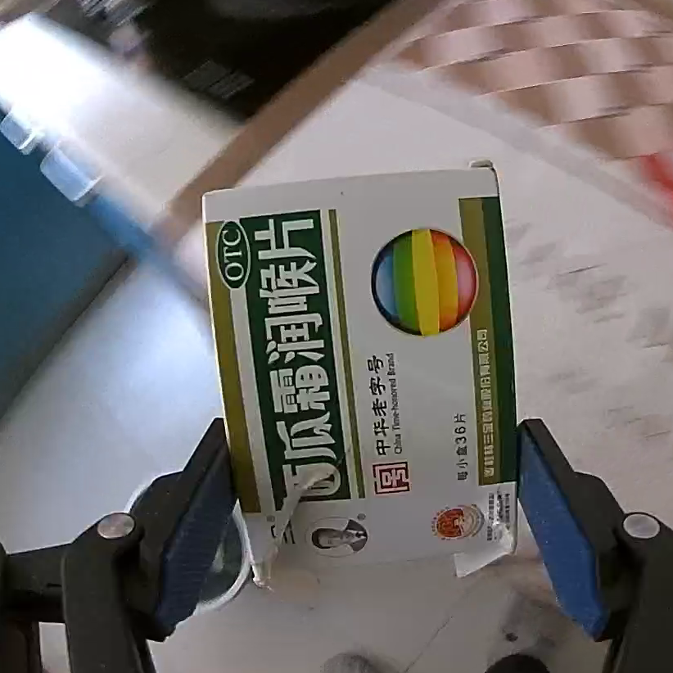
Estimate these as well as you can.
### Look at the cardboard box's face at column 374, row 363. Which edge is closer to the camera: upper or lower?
Upper

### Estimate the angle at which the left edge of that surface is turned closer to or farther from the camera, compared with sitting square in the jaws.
Closer by 1°

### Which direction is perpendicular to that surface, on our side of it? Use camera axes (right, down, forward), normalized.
(-0.04, 0.13, -0.99)

